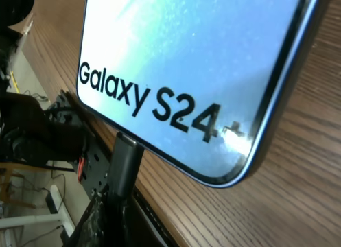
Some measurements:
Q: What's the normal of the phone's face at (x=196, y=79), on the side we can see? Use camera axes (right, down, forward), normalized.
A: [-0.61, 0.02, -0.79]
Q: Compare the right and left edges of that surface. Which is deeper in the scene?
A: left
